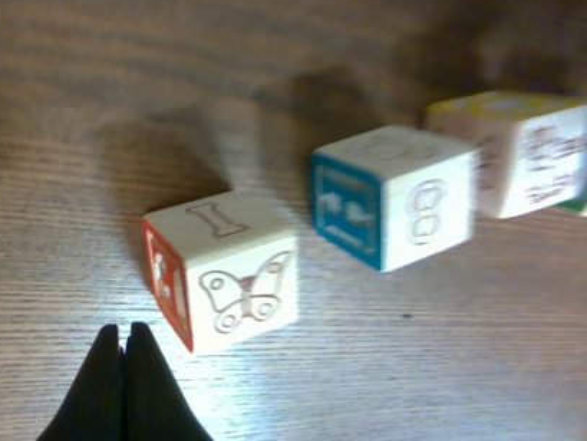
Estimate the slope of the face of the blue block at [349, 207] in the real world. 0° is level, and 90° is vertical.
89°
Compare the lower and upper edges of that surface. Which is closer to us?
Upper
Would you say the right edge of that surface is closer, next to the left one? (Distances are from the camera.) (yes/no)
Yes
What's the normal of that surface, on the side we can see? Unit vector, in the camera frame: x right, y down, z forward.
x=-0.81, y=0.28, z=-0.52
